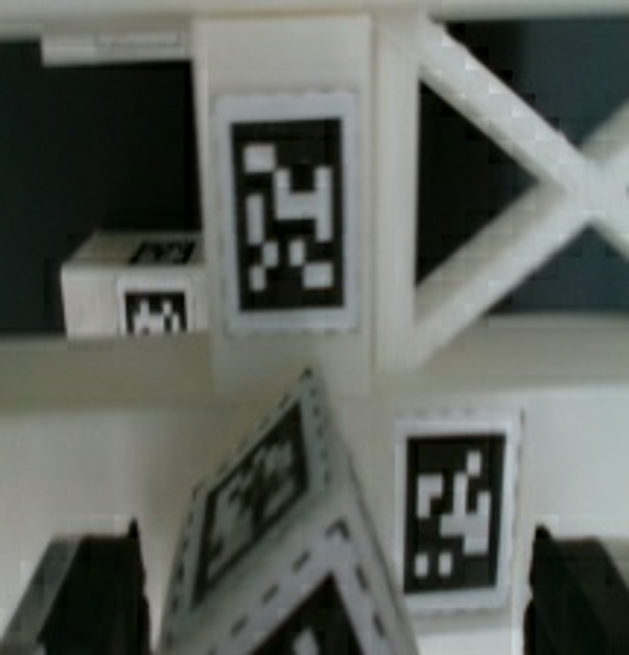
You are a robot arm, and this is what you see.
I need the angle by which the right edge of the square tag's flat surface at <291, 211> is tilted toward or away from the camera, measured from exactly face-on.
0 degrees.

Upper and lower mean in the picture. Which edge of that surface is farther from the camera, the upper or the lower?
The lower edge.

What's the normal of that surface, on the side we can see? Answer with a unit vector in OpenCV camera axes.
x=0.06, y=0.29, z=-0.96

